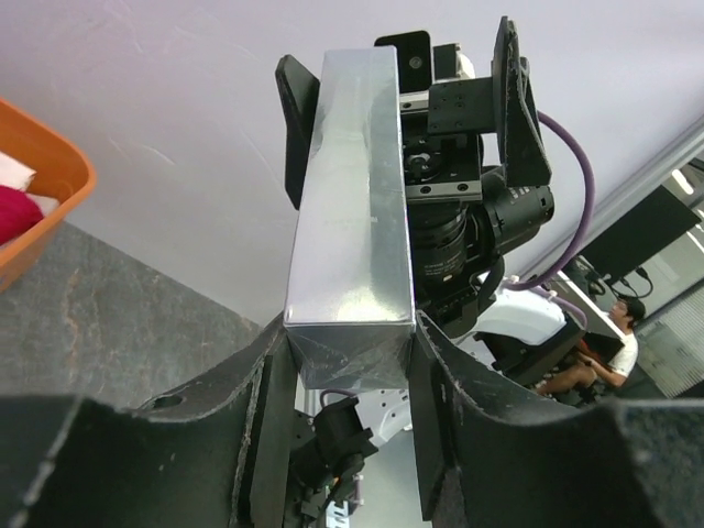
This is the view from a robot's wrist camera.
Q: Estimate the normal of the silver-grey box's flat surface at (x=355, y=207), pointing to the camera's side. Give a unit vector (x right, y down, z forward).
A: [-0.07, -0.61, -0.79]
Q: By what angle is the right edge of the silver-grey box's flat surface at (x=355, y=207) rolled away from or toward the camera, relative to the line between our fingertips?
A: Toward by 3°
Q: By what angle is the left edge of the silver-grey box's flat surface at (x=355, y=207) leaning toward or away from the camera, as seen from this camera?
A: Away by 5°
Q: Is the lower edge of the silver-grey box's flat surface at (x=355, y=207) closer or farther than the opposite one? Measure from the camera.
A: Closer
